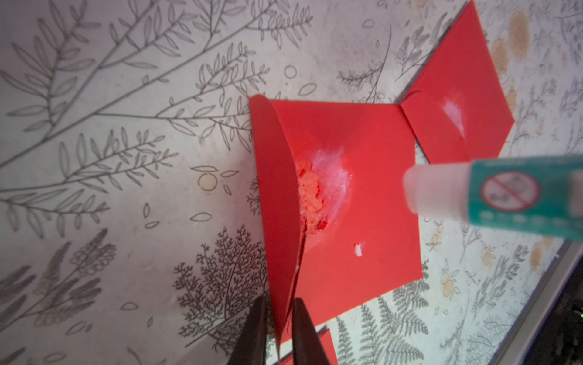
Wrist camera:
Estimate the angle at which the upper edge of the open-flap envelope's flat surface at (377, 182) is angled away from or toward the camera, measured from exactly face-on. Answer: toward the camera by 3°
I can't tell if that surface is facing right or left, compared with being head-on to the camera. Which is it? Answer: right
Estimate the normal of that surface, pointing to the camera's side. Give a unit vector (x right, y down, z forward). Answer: (0.43, 0.04, -0.90)
